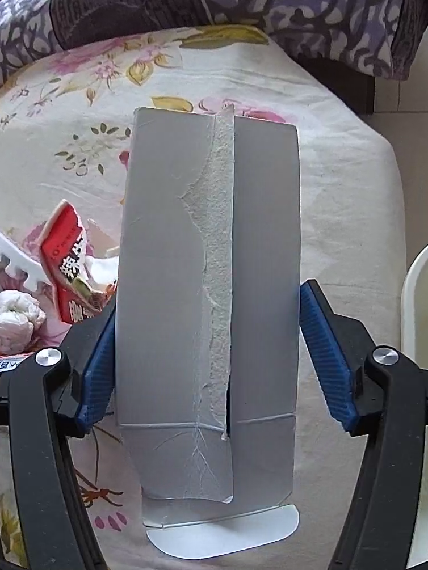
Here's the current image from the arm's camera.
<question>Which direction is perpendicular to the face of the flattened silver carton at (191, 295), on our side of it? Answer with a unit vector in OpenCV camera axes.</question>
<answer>[0.14, -0.04, -0.99]</answer>
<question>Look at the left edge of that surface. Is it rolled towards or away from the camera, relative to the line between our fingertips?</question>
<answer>towards the camera</answer>
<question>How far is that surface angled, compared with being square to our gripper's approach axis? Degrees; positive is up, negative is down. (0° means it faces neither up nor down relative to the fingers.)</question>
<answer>30</answer>
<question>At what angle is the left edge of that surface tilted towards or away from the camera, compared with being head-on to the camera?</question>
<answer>towards the camera by 4 degrees</answer>
